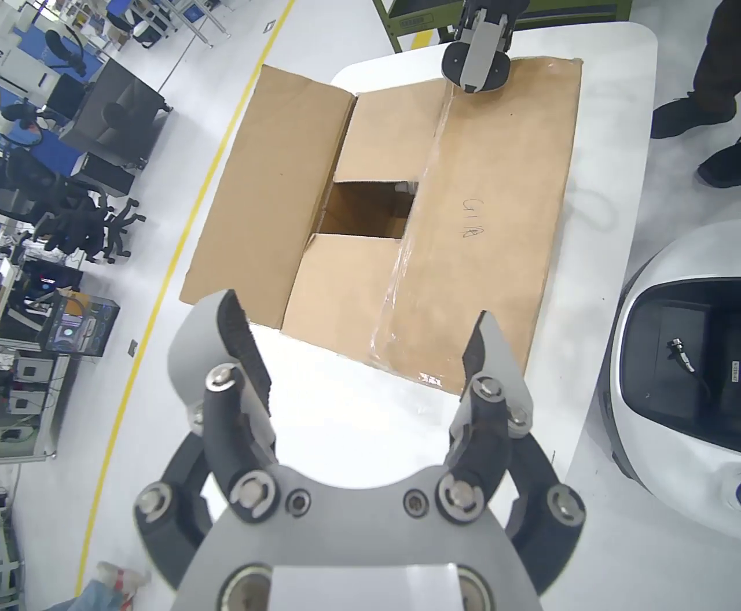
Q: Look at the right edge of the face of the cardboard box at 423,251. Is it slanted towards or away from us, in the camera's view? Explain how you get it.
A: Normal (right, down, forward): x=-0.46, y=-0.23, z=-0.86
Result: Towards us
